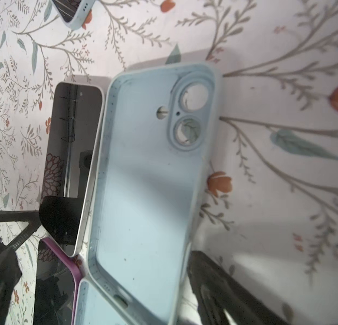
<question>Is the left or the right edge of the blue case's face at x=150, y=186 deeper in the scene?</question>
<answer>left</answer>
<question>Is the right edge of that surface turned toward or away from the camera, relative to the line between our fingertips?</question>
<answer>toward</answer>
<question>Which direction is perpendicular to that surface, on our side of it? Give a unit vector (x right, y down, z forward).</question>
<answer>x=-0.39, y=0.03, z=-0.92</answer>
